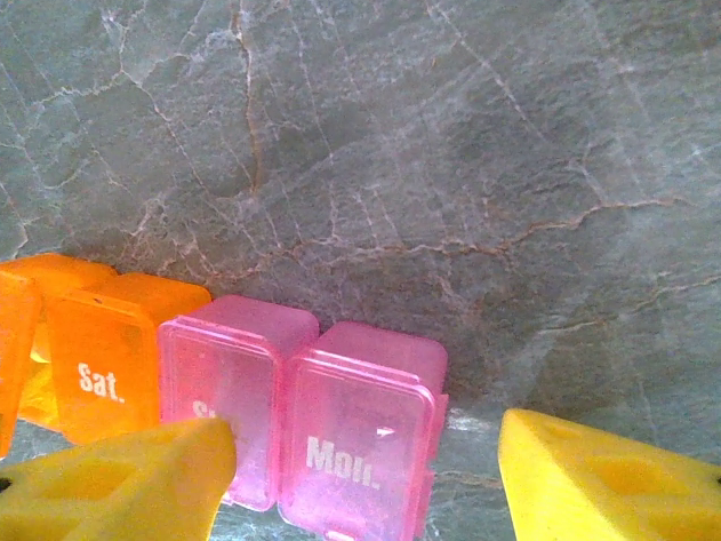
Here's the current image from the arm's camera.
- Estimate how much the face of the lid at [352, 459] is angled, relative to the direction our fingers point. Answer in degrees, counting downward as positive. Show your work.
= Normal (right, down, forward): [-0.31, 0.27, -0.91]
Fingers: [0.00, -0.45, 0.89]
Result: -10
